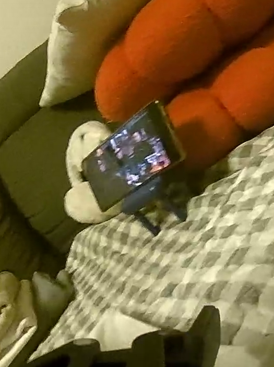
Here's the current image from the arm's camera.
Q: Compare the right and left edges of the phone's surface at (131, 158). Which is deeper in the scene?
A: Left.
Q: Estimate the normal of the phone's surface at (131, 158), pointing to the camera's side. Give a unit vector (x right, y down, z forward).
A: (-0.69, 0.17, -0.70)
